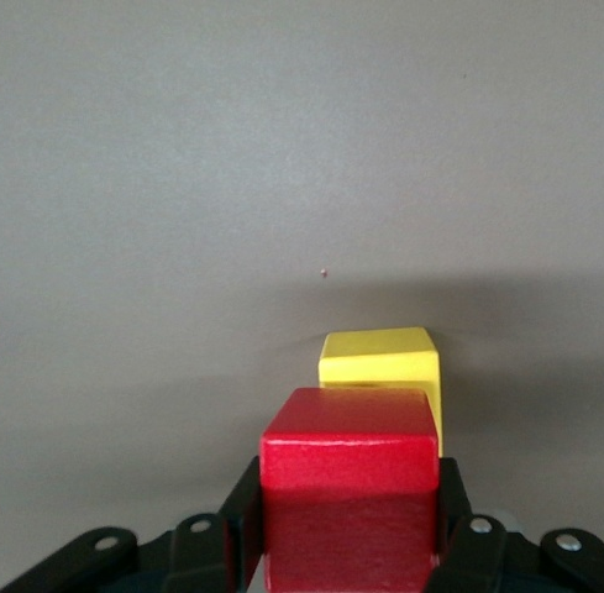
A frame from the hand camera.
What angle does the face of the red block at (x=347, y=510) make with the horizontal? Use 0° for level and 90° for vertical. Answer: 5 degrees
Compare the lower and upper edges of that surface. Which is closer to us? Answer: The upper edge
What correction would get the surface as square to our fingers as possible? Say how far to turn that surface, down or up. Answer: 0 degrees
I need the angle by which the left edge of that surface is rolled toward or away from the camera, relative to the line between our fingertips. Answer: 0 degrees
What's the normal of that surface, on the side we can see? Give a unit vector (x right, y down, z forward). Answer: (-0.17, 0.08, -0.98)
